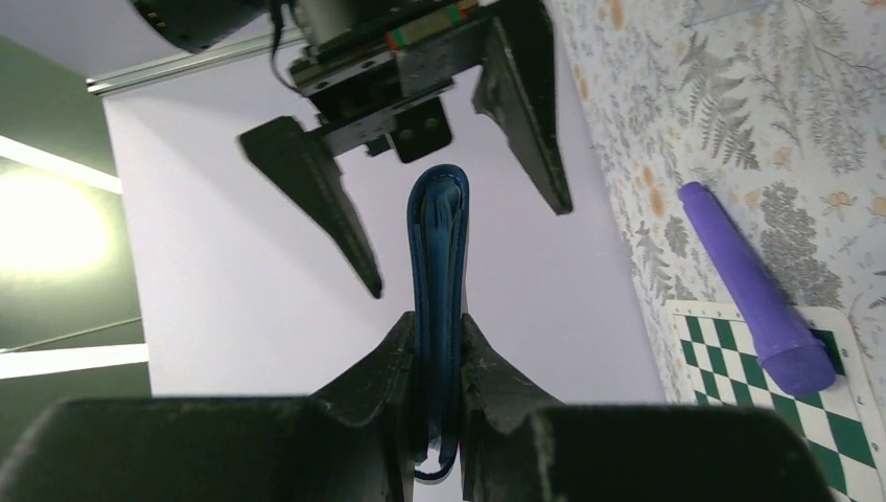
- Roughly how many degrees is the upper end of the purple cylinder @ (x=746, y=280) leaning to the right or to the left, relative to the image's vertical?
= left by 31 degrees
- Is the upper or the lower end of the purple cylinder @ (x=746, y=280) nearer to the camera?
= lower
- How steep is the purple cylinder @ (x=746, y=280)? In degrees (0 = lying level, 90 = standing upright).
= 5 degrees
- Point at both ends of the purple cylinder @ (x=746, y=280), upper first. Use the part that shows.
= (x=688, y=183) and (x=814, y=392)
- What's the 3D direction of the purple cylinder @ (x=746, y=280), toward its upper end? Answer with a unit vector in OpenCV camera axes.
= (-0.06, -0.76, 0.65)
